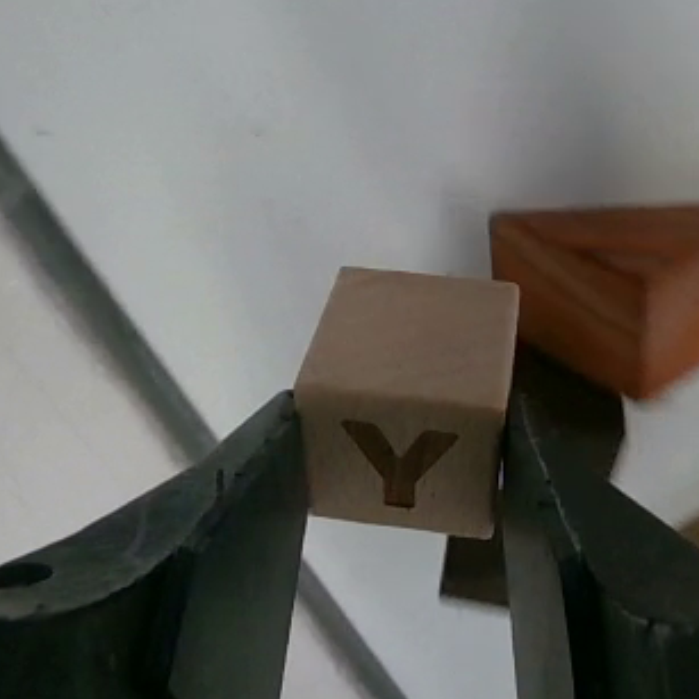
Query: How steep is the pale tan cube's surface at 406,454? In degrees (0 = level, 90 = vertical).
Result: 6 deg.
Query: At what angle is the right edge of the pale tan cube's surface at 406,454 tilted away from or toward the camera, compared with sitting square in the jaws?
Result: 7 deg toward the camera.
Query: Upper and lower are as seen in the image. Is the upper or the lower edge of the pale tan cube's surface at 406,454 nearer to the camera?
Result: The upper edge.
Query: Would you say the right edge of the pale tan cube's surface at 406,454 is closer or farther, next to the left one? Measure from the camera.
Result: Closer.
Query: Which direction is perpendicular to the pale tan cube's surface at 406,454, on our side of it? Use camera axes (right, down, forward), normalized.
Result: x=-0.22, y=0.62, z=-0.76
